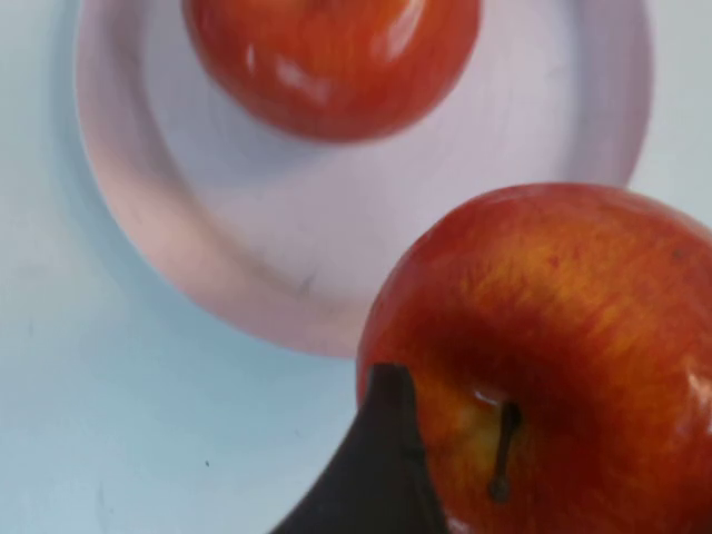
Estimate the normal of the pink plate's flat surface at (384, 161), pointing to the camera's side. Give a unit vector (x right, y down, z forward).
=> [-0.19, 0.20, -0.96]
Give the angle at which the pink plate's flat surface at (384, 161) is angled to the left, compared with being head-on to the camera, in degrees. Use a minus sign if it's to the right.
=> 9
